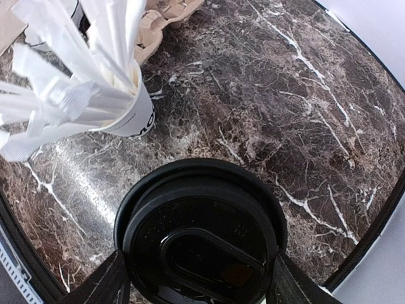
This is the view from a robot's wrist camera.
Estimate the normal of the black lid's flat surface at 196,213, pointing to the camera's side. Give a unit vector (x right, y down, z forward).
(0.02, 0.02, -1.00)
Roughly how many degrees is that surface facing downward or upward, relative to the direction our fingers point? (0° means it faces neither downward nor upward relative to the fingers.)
Up by 25 deg.
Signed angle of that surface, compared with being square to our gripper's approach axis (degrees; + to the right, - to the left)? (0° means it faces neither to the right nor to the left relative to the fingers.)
0
